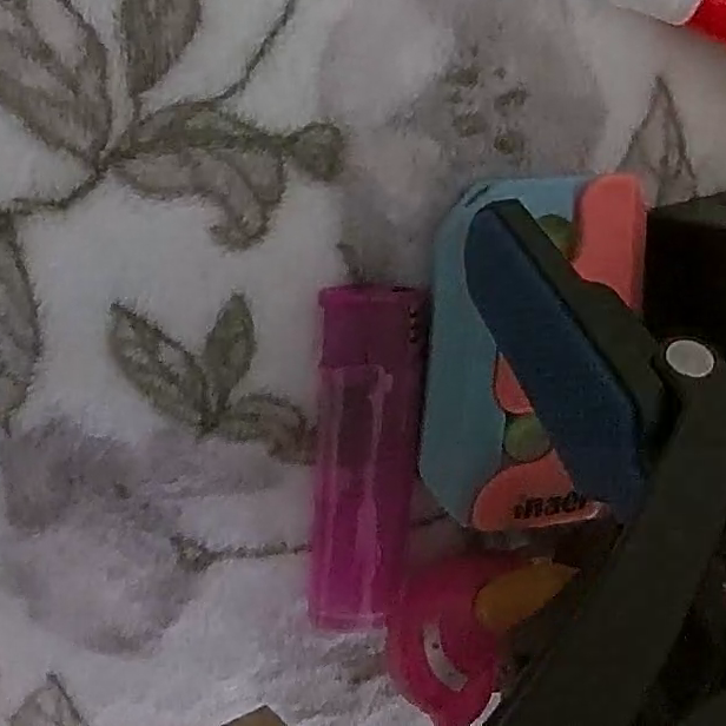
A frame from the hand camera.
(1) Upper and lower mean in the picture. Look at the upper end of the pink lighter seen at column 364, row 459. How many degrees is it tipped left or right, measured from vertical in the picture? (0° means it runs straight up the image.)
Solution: 4 degrees right
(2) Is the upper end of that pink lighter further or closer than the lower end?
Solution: closer
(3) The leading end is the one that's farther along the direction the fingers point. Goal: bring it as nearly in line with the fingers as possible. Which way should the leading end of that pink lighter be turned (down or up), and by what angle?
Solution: turn it 63 degrees down
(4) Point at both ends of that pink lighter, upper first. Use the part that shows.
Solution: column 371, row 285 and column 347, row 630
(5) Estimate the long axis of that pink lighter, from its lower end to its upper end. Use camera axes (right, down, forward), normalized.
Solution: x=0.01, y=-0.95, z=-0.30
